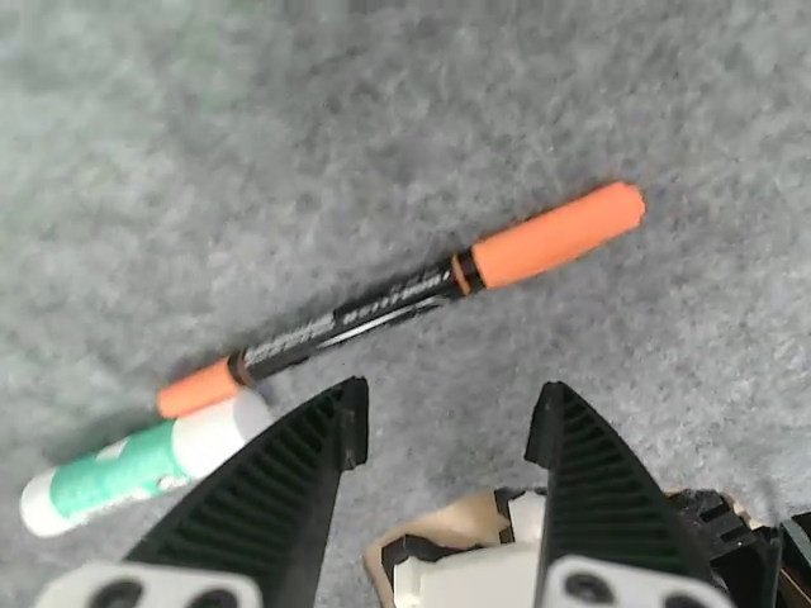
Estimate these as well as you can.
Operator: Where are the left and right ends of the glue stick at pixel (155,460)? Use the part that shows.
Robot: (23,522) and (268,407)
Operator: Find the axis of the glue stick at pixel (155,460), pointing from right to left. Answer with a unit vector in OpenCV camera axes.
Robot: [-0.88, 0.43, 0.21]
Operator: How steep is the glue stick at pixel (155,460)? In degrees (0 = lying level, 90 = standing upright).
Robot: 1°
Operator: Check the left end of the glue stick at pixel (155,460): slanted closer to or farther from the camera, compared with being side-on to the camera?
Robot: Farther
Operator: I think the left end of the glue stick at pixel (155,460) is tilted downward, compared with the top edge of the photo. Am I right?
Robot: Yep
